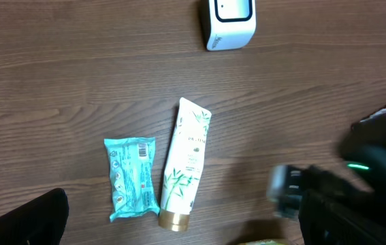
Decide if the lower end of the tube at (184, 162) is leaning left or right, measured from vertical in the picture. left
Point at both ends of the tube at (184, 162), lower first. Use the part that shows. (172, 230) and (195, 99)
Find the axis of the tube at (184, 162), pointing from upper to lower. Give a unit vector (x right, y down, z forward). [-0.17, 0.95, -0.26]
